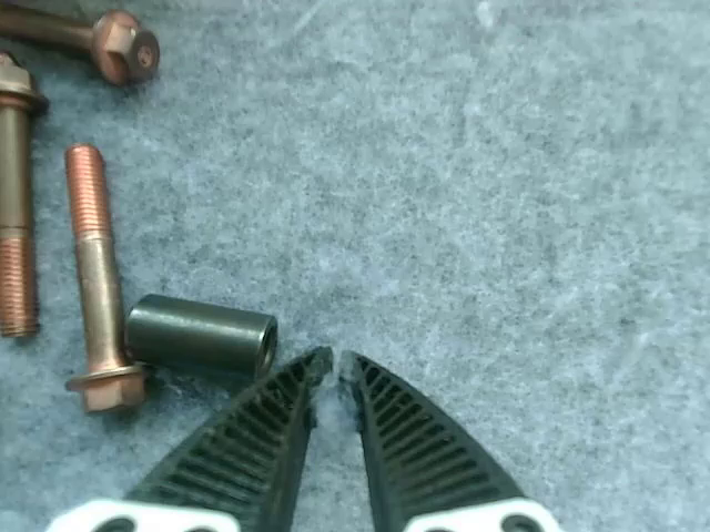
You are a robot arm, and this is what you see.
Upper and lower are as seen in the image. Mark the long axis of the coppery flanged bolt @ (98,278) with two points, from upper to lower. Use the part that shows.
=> (84,144) and (111,410)
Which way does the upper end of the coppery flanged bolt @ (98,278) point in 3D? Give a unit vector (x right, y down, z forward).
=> x=-0.22, y=-0.95, z=0.24
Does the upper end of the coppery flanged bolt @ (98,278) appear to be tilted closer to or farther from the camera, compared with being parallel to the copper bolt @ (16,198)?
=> Farther.
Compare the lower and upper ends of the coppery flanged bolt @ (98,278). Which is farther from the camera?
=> Upper.
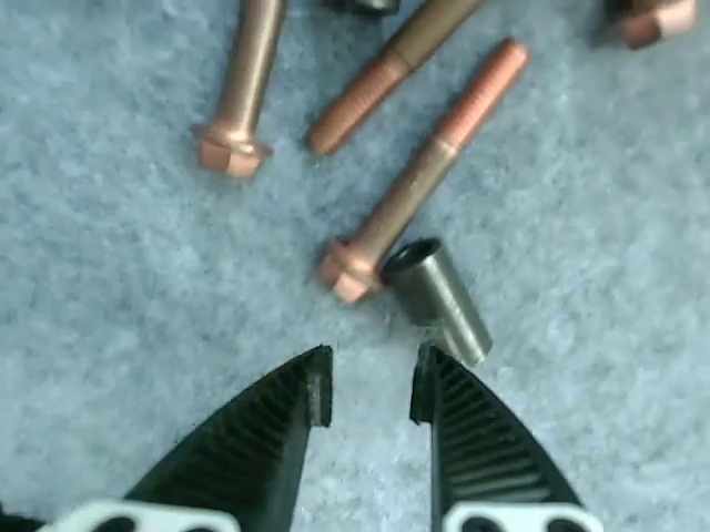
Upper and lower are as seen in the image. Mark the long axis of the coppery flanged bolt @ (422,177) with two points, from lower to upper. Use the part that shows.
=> (334,292) and (522,45)
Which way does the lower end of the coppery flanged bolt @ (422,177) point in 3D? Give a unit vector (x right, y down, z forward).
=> x=-0.59, y=0.78, z=0.19
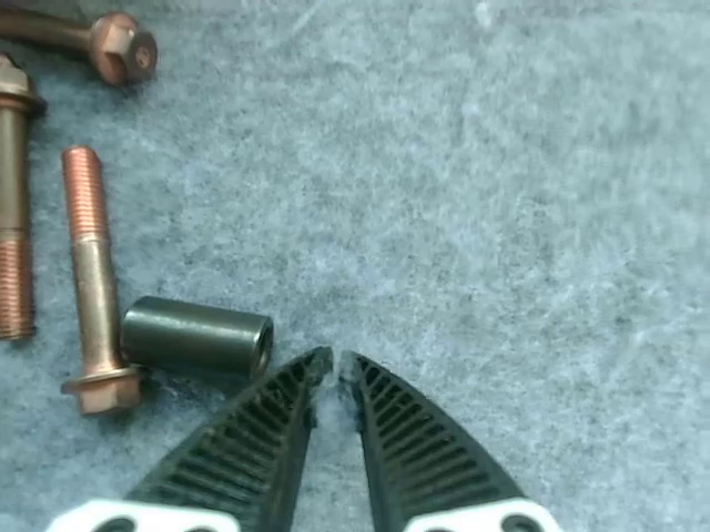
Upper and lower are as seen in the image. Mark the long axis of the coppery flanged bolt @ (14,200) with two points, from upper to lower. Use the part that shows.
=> (17,56) and (15,339)
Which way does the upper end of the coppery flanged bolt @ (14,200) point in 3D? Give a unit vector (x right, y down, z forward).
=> x=-0.04, y=-1.00, z=0.06
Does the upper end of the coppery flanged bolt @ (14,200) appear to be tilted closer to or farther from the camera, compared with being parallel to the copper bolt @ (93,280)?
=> Closer.
